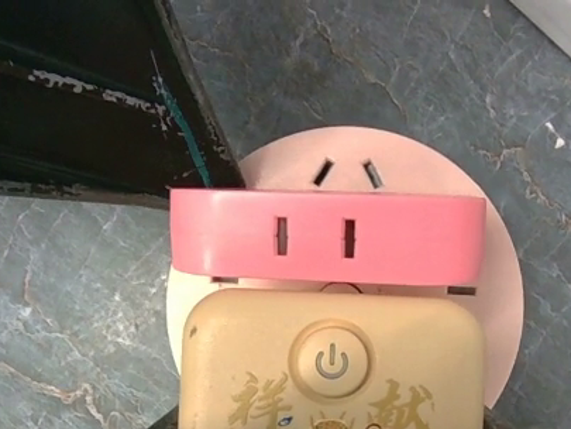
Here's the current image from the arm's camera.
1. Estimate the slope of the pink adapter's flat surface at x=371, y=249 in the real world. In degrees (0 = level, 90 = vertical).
3 degrees.
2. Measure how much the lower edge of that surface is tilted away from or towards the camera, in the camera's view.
7 degrees towards.
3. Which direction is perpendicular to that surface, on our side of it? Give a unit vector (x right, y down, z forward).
(-0.23, -0.17, -0.96)
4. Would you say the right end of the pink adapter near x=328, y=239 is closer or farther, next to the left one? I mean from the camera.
Closer.
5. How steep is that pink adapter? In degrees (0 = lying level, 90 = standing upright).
4 degrees.
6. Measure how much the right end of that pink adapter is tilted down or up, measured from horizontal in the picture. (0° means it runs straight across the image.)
1 degree down.
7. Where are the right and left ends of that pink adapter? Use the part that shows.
x=483, y=243 and x=171, y=235
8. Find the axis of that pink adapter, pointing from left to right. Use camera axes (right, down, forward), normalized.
(0.97, 0.01, -0.24)
